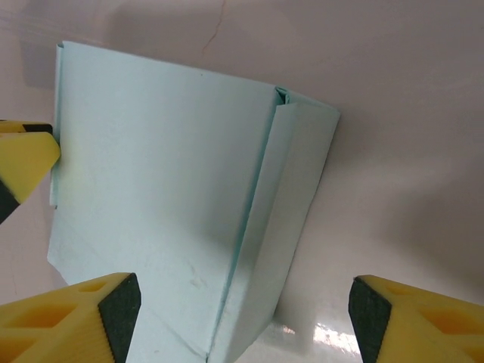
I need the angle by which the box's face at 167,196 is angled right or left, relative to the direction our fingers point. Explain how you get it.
Normal (right, down, forward): [-0.60, 0.08, -0.79]
Fingers: [0.01, -0.45, 0.89]
Result: 39° left.

